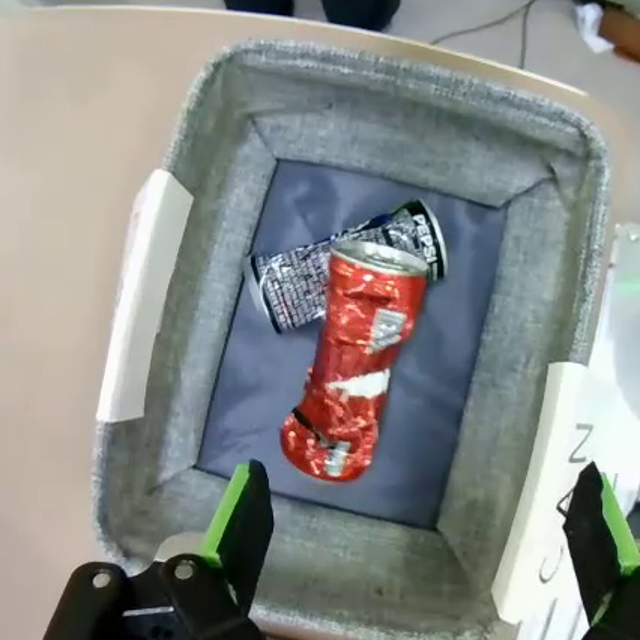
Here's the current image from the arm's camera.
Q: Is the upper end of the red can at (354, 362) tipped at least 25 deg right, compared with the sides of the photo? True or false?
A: False
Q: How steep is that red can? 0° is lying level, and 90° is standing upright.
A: 21 deg
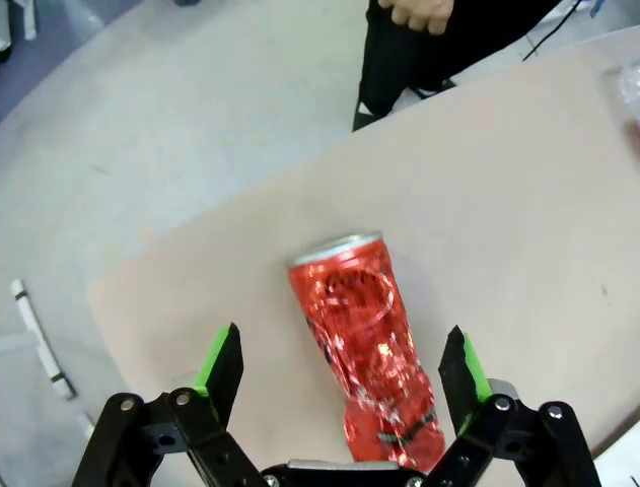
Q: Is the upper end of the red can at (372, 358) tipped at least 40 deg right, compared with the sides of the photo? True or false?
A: False
